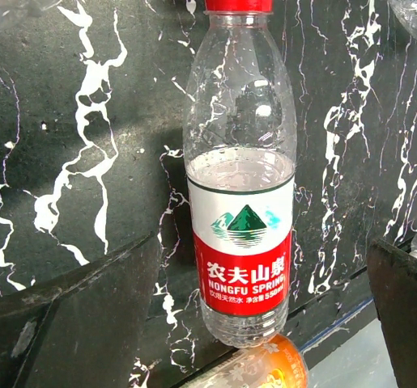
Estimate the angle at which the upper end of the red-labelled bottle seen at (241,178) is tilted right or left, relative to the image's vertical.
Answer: 2 degrees left.
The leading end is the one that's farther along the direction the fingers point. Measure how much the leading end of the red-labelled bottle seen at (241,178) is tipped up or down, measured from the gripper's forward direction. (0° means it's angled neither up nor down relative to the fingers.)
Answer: 62 degrees up.
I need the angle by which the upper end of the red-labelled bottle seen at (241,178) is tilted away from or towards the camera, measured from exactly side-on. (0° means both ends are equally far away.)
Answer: 24 degrees towards.
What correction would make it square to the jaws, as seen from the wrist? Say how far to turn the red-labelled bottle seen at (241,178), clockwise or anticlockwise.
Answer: 0 degrees.
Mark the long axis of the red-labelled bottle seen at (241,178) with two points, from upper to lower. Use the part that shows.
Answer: (236,0) and (247,347)
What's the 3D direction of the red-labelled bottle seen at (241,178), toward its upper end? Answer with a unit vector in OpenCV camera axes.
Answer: (-0.06, -0.93, -0.36)
